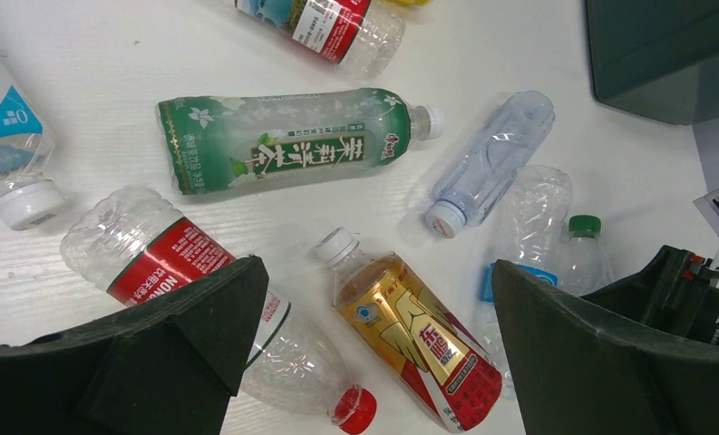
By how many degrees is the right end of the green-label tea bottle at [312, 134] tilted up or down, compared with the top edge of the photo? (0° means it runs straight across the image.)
Up by 6 degrees.
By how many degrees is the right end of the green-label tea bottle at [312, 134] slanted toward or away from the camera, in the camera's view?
Away by 20 degrees.
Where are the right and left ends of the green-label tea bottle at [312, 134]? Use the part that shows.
[443, 120] and [166, 151]
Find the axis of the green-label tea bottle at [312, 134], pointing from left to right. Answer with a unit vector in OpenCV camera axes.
(0.90, -0.20, 0.39)
